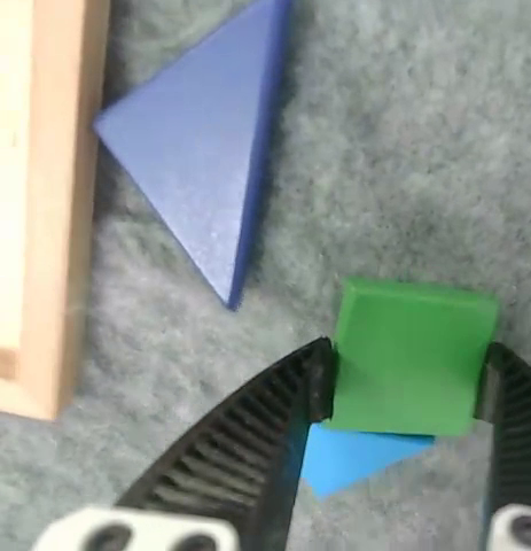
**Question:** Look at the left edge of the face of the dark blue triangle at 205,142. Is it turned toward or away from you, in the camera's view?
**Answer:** away

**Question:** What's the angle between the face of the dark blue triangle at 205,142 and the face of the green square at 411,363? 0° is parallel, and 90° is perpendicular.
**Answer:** 7°

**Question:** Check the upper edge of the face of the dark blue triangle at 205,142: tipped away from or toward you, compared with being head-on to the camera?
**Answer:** toward

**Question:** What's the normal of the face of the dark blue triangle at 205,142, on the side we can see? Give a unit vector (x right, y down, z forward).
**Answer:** (-0.26, 0.37, -0.89)

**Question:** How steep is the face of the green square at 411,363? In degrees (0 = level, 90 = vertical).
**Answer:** 3°

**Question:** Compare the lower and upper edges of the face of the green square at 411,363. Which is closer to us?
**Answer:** upper

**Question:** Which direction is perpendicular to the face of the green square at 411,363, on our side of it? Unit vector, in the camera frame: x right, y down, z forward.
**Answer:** (-0.15, 0.40, -0.91)

